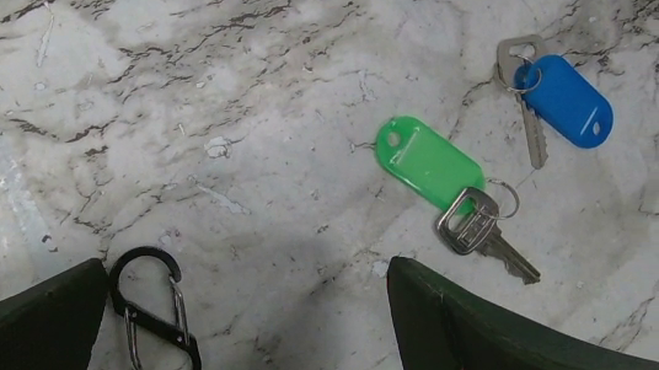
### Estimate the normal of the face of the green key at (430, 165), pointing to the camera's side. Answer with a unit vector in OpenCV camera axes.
(0.32, 0.00, -0.95)

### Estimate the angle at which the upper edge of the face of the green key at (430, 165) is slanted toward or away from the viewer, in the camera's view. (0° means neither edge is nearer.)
2 degrees away

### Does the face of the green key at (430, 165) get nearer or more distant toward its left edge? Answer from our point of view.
nearer

